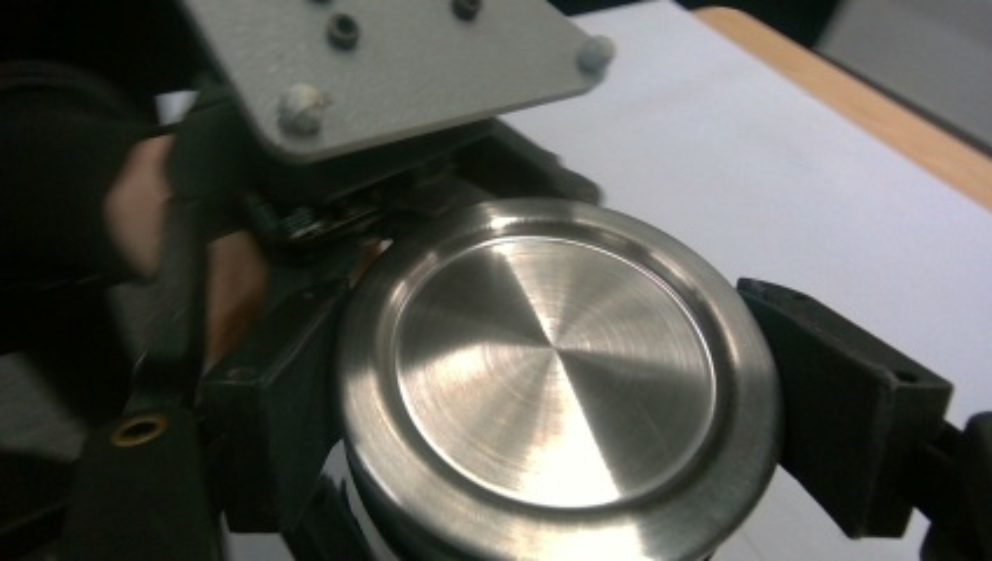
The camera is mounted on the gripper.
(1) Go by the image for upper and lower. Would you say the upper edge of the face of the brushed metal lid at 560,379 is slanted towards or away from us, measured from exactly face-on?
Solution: away from us
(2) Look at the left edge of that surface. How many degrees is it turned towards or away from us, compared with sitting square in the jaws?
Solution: 1 deg towards us
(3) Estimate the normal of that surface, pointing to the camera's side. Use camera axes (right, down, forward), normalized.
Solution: [0.03, -0.56, -0.83]
